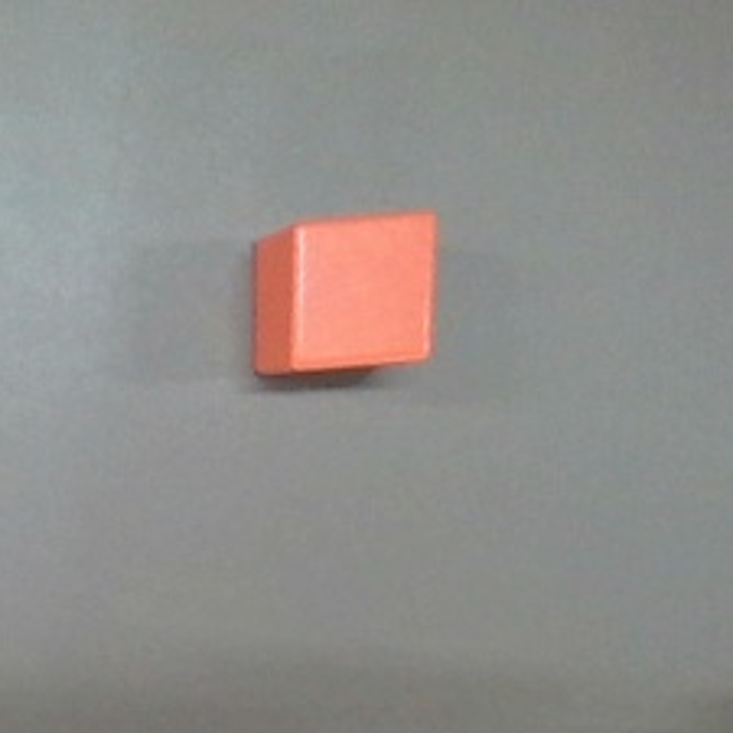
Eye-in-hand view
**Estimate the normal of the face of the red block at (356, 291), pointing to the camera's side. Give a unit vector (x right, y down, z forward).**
(0.32, -0.02, -0.95)

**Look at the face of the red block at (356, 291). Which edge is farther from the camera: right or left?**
Right.

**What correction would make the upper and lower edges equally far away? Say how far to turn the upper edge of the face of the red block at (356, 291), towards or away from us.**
Turn it 4 deg towards us.

